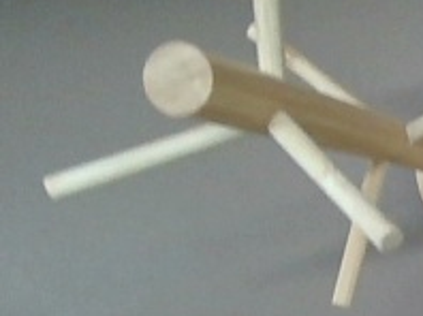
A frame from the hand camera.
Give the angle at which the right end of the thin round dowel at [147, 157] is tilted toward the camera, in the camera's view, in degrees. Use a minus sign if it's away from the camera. 17
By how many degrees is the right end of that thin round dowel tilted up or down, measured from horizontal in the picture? Up by 19°
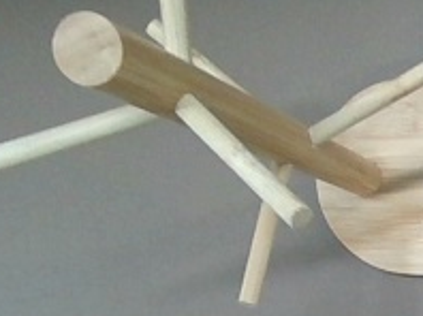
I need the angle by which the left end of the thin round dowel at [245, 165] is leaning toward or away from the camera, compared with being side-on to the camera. Away by 43°
